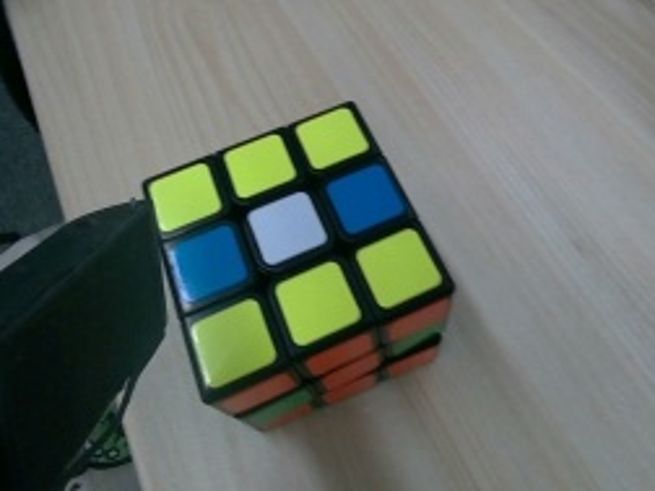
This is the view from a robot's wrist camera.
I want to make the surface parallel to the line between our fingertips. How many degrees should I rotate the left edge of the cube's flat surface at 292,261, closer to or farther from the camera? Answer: turn it 3° closer to the camera
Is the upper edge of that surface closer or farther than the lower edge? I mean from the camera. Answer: farther
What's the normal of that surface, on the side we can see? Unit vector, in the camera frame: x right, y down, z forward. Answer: x=-0.12, y=-0.39, z=-0.91
